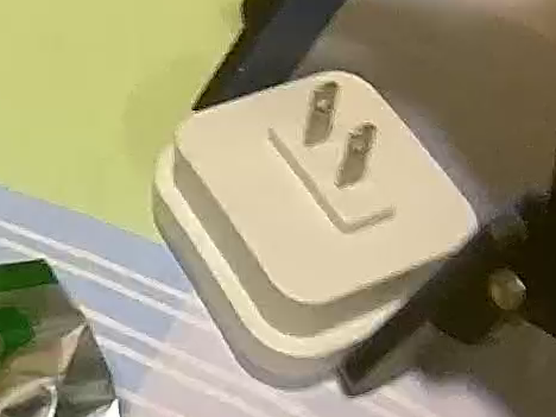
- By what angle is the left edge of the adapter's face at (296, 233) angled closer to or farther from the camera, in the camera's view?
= 9 degrees closer to the camera
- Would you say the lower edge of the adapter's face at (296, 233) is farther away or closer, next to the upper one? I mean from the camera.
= closer
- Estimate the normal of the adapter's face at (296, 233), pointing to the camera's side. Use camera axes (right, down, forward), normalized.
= (0.11, -0.59, -0.80)
